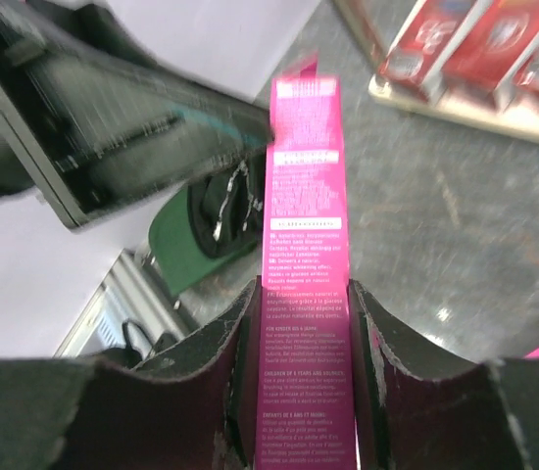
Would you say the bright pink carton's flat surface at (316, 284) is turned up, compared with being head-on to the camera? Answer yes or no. yes
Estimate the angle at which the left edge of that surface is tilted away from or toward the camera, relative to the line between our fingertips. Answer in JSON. {"direction": "away", "degrees": 2}
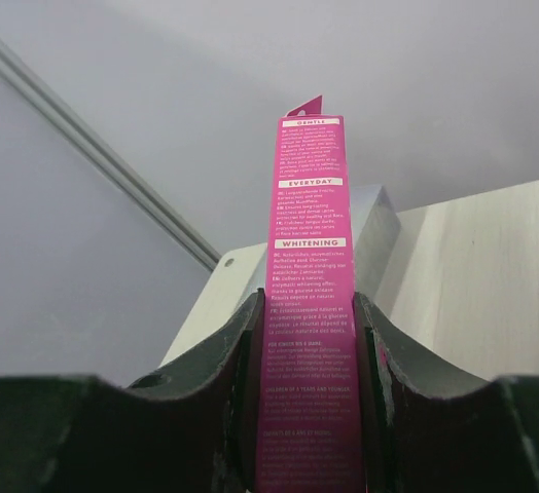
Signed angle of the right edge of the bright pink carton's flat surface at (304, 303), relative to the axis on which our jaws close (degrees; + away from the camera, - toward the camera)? -5
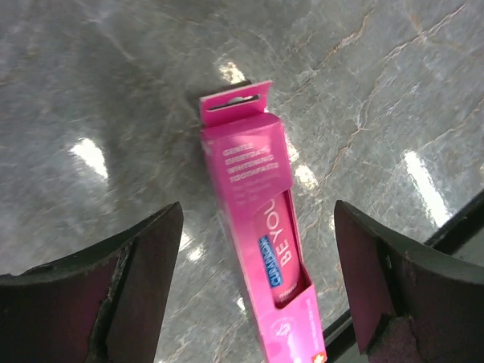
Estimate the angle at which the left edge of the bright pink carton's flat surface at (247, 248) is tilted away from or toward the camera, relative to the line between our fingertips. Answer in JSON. {"direction": "toward", "degrees": 18}
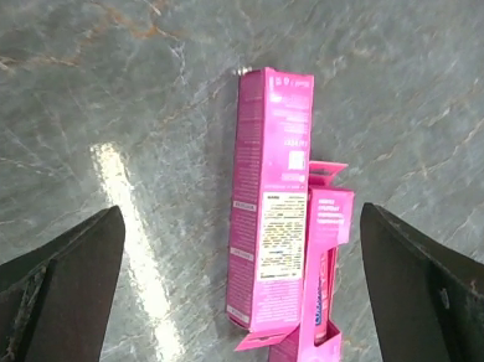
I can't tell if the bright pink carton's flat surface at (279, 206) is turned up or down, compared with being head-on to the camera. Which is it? down
